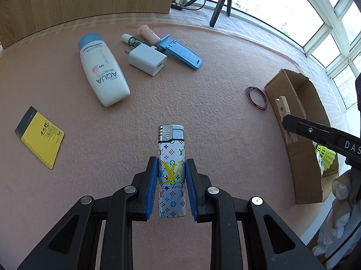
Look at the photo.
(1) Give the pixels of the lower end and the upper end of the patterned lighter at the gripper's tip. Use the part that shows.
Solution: <172, 217> and <170, 124>
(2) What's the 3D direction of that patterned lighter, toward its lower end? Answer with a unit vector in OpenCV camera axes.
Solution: (0.03, 0.97, -0.26)
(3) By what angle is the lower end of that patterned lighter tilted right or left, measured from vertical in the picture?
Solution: 1° right.
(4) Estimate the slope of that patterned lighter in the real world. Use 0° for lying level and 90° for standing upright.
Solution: 4°.
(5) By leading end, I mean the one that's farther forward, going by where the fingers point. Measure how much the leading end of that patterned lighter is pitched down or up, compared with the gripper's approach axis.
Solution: 55° up.
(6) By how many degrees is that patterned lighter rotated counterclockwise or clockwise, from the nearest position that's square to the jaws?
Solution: 1° counterclockwise.
